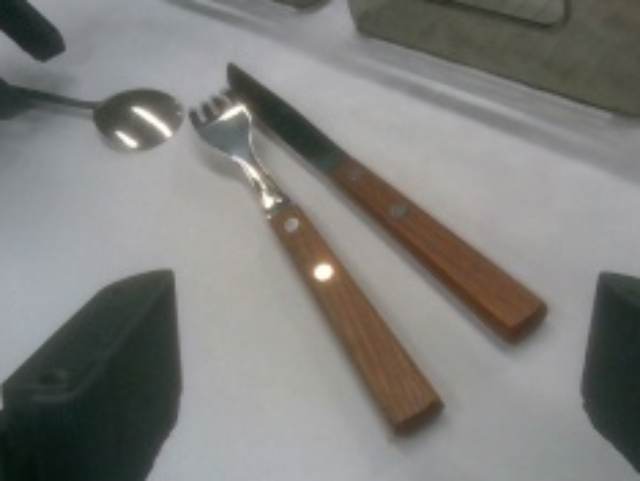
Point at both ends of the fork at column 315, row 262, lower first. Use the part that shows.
column 425, row 422 and column 205, row 101

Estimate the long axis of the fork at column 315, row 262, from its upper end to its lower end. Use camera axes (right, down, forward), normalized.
x=0.45, y=0.62, z=-0.64

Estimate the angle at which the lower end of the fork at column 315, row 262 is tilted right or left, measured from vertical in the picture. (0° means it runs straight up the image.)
34° right

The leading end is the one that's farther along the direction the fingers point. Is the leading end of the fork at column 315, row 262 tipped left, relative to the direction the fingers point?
yes

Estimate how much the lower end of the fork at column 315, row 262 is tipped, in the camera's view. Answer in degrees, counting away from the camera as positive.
-43

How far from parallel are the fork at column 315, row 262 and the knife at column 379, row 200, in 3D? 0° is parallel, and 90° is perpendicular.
7°

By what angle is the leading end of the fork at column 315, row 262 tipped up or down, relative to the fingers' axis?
29° up

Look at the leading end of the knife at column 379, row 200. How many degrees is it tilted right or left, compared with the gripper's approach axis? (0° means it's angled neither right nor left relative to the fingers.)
36° left

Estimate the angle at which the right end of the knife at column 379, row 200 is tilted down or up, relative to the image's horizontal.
39° down

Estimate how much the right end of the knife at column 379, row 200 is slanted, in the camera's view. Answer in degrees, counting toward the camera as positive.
44

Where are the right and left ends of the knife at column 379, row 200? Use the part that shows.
column 536, row 328 and column 223, row 73

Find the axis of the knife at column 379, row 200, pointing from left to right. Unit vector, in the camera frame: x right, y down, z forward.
x=0.54, y=0.54, z=-0.65

